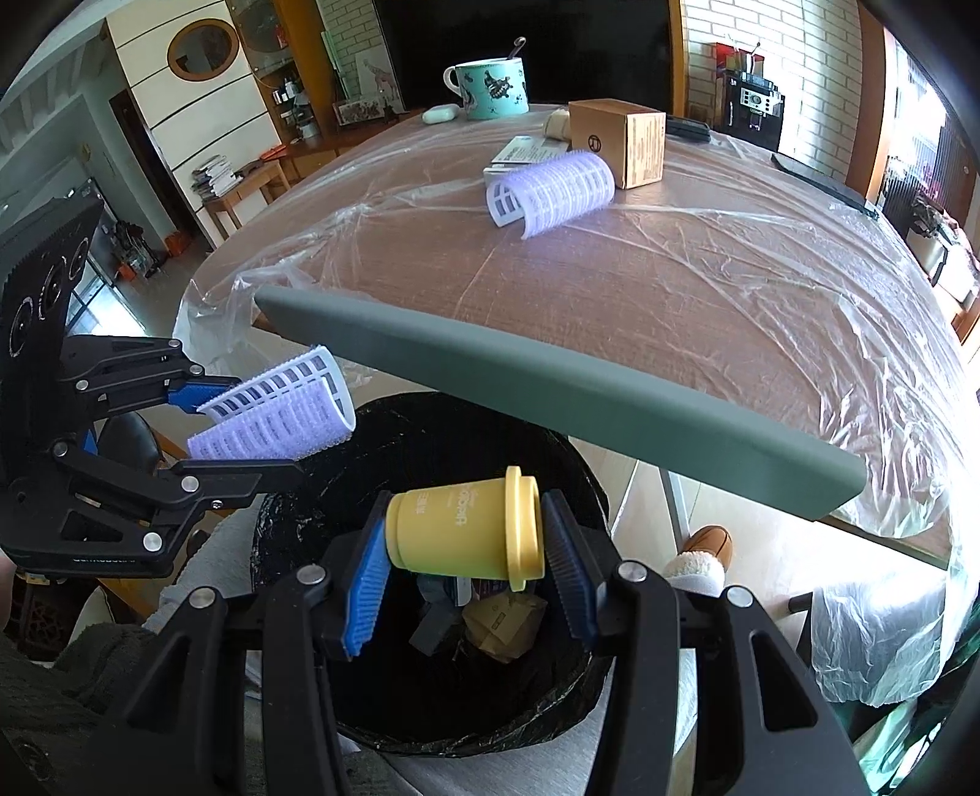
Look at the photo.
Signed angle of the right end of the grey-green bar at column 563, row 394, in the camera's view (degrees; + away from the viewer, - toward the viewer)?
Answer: -20
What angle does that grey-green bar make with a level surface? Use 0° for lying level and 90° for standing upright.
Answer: 1 deg
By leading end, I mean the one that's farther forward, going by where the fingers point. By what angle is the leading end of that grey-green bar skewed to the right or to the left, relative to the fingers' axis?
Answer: 64 deg left
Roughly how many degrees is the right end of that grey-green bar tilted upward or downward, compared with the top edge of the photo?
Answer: 19 deg down
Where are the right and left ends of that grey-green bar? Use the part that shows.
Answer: column 858, row 507 and column 253, row 301
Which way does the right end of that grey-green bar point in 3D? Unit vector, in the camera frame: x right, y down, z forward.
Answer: [0.89, 0.31, -0.33]
